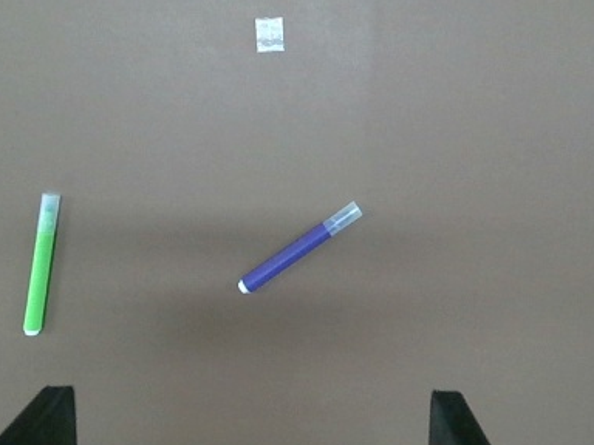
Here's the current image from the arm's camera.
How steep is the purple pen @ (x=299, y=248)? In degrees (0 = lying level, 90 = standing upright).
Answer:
2 degrees.
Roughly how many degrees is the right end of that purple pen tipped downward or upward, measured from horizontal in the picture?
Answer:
35 degrees up.
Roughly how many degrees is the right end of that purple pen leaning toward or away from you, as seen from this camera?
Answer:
4 degrees toward.
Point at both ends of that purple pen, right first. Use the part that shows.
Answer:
(x=358, y=207) and (x=239, y=289)
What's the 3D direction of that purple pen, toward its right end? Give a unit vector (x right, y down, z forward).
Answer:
x=0.82, y=-0.57, z=-0.04
